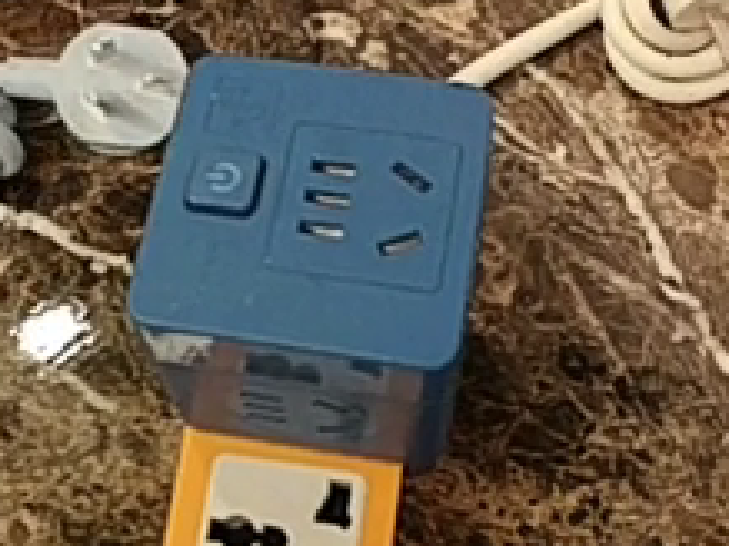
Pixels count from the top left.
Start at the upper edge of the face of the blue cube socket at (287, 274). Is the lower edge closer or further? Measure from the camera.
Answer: Closer.
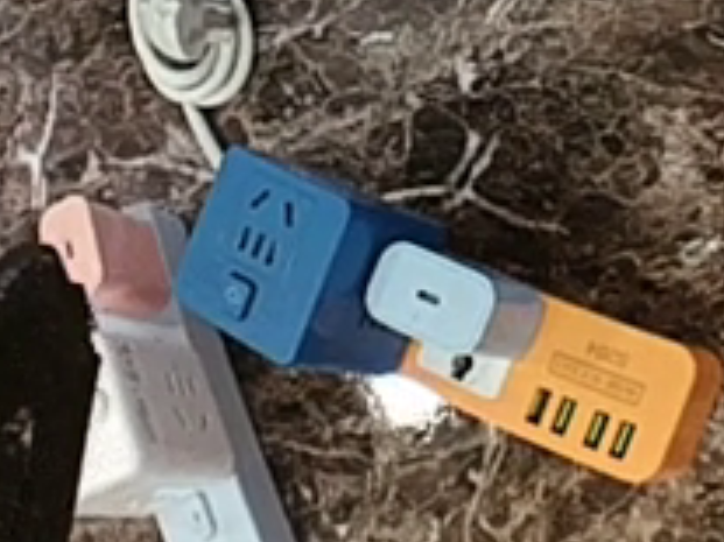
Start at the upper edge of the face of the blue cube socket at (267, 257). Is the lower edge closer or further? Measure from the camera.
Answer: Closer.
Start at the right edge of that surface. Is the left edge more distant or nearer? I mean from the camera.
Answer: More distant.
